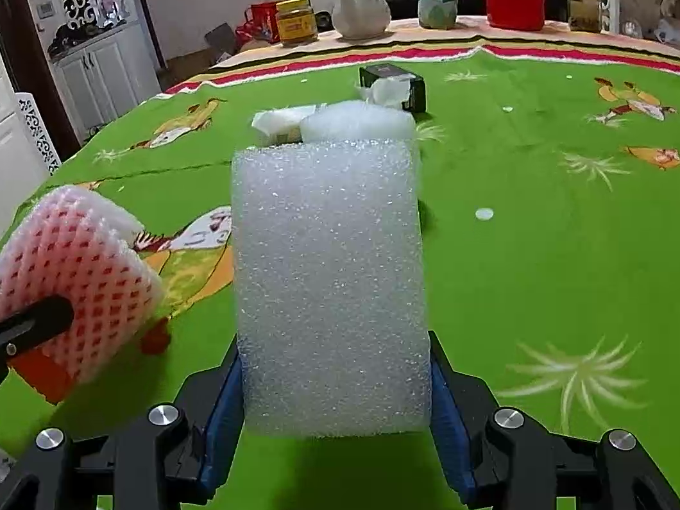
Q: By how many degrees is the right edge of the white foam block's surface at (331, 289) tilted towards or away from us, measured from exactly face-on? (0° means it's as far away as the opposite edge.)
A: Towards us by 6 deg.
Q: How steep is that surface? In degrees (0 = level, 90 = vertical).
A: 43 deg.
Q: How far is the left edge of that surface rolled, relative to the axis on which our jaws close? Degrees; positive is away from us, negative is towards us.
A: 5
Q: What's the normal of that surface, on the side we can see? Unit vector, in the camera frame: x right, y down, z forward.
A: [-0.08, -0.11, -0.99]
